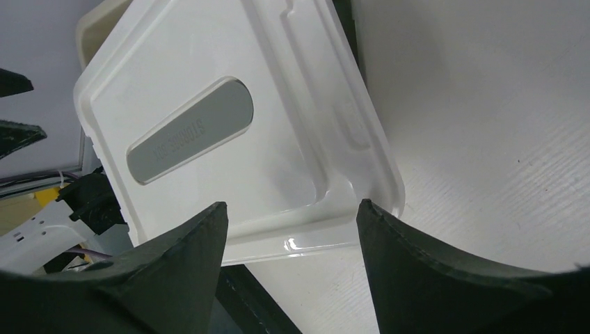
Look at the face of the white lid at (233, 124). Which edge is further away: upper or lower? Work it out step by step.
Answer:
Normal (right, down, forward): [-0.53, 0.24, -0.82]
Result: Lower
